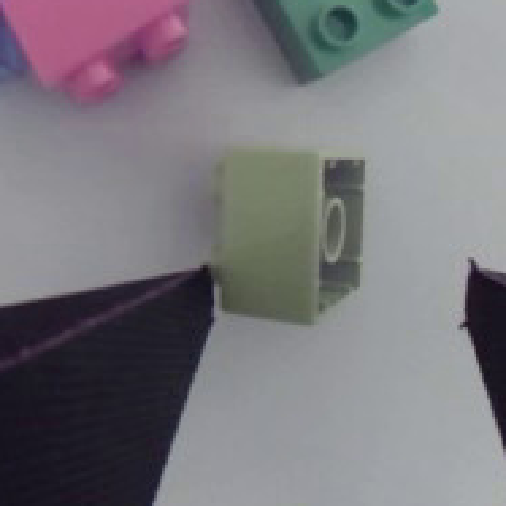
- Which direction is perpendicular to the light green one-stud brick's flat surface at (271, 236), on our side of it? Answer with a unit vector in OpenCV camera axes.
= [-0.29, 0.20, -0.94]
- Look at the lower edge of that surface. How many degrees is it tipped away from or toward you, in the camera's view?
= 11° away.
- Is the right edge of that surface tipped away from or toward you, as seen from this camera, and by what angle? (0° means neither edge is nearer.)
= 15° toward.
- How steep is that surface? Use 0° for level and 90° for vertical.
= 25°.
